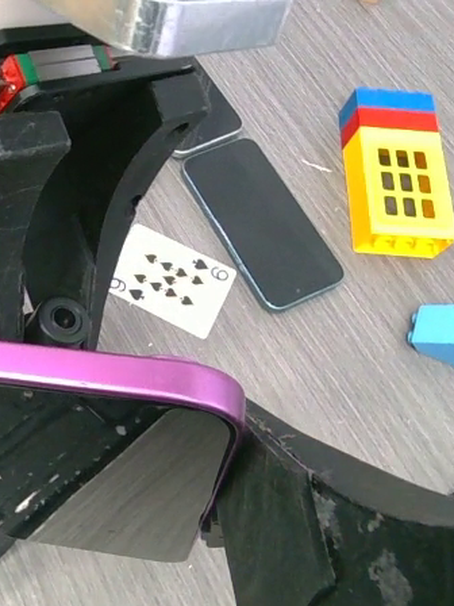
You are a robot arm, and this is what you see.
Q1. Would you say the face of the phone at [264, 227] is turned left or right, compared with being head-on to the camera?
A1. Right

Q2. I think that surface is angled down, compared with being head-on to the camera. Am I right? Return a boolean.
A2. False

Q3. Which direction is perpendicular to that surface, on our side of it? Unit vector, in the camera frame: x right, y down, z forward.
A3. (0.25, -0.38, -0.89)

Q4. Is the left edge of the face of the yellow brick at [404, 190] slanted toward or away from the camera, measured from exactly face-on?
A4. Toward

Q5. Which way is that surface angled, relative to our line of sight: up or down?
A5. Up

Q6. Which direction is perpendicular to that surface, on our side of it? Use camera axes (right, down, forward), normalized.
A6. (0.24, -0.37, -0.90)

